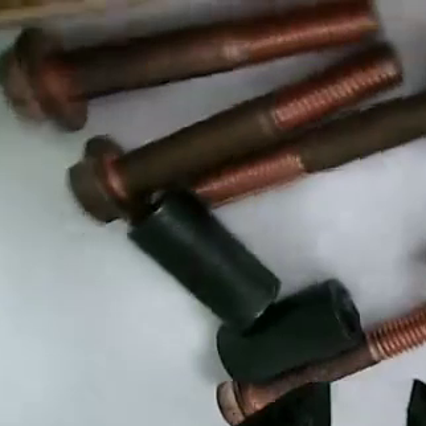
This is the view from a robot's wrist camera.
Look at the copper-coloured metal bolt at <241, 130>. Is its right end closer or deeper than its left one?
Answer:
closer
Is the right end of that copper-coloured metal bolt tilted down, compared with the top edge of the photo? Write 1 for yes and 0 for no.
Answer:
0
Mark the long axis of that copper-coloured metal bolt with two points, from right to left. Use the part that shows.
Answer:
<399, 63> and <76, 198>
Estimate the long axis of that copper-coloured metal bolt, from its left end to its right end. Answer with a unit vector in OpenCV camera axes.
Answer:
x=0.88, y=-0.37, z=-0.30
